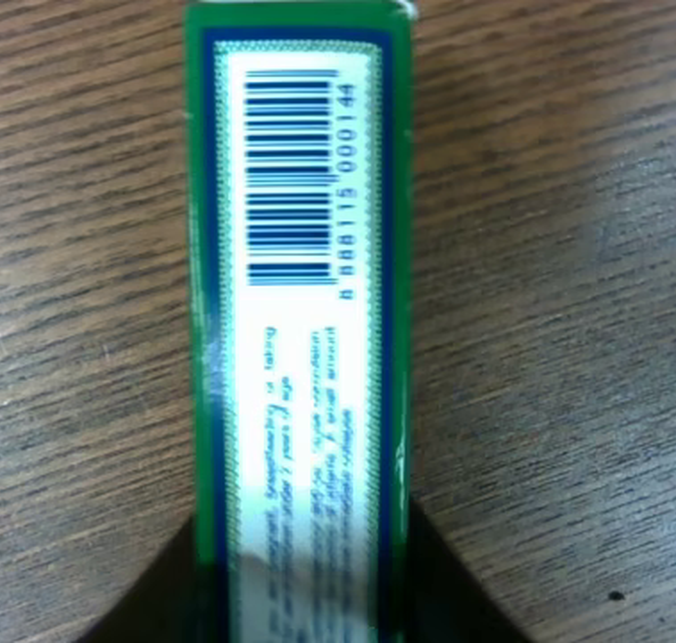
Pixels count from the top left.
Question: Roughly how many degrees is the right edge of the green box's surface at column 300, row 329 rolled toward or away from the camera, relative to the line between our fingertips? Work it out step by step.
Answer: Normal (right, down, forward): x=0.05, y=0.11, z=-0.99
Line between the fingertips: x=1.00, y=0.01, z=0.05
Result: 0 degrees.

